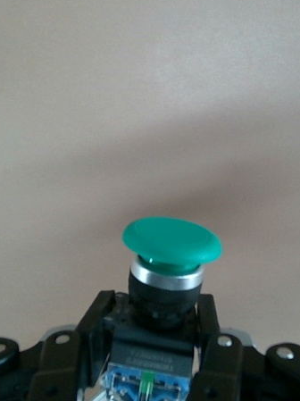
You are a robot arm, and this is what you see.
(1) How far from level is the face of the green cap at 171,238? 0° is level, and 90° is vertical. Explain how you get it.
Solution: Normal (right, down, forward): x=0.05, y=-0.92, z=-0.38
Up: x=-0.14, y=0.28, z=-0.95
Result: 85°
